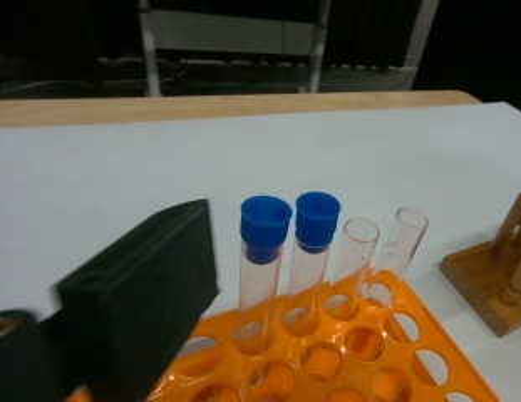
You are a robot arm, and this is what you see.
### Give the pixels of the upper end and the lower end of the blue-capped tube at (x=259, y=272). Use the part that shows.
(x=268, y=196) and (x=250, y=354)

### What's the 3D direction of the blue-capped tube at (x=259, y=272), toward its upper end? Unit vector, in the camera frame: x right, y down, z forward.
(0.08, -0.78, -0.62)

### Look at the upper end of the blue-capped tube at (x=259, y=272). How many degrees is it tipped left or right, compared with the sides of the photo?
right by 7 degrees

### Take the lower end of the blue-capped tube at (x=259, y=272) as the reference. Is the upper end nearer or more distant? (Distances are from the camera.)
nearer

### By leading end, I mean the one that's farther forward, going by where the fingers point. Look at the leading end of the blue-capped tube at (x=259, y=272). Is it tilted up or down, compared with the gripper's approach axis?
down

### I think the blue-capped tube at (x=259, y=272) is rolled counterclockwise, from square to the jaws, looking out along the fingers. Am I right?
no

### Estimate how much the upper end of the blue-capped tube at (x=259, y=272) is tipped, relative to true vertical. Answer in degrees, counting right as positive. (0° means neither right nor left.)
1

